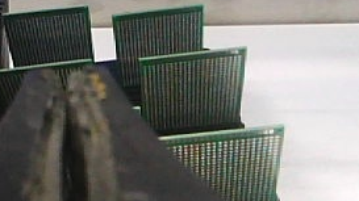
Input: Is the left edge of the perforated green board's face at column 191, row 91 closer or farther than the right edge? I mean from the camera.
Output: Closer.
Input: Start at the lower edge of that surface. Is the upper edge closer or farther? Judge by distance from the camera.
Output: Closer.
